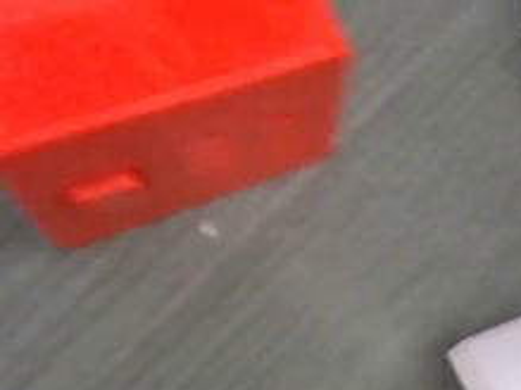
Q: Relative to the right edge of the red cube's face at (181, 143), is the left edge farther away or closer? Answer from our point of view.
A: closer
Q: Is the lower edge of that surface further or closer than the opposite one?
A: further
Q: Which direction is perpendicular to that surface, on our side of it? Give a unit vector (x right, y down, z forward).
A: (0.43, 0.87, -0.25)
